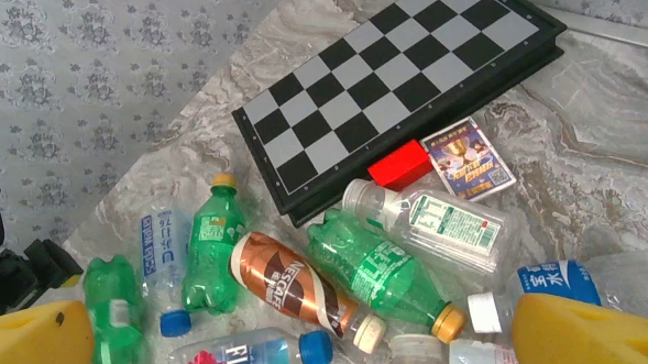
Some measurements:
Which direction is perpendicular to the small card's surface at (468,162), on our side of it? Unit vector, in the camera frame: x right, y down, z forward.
[-0.34, -0.42, -0.84]
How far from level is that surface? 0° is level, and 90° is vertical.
1°.
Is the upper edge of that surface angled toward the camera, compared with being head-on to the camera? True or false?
False.
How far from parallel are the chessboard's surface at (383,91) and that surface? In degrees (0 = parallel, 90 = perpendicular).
1°.
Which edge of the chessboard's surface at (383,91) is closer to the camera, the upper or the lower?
Lower.
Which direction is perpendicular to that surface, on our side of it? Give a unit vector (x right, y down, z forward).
[-0.35, -0.43, -0.83]
